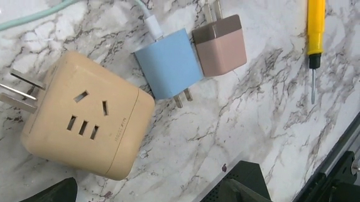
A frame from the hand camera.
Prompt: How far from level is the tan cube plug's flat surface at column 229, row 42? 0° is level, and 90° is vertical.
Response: 2 degrees

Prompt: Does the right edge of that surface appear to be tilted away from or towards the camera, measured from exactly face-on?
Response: away

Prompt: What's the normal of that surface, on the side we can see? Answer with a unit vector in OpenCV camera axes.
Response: [0.61, -0.02, -0.79]

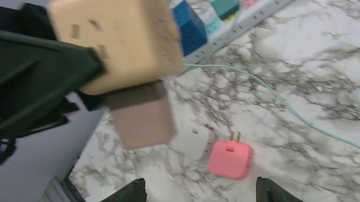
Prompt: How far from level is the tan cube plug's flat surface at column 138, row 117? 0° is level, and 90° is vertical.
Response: 47 degrees

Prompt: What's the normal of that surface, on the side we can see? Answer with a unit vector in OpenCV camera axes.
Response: [-0.27, 0.23, -0.93]

